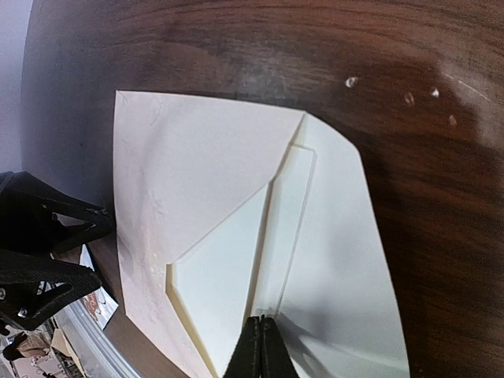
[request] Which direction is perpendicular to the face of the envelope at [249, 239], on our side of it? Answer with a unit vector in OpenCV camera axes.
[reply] x=-0.58, y=0.17, z=-0.80
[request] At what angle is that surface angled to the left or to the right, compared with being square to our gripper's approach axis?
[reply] 35 degrees to the left.
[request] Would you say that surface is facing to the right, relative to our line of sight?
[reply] Nope.
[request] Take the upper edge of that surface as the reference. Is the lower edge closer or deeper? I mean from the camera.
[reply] Deeper.
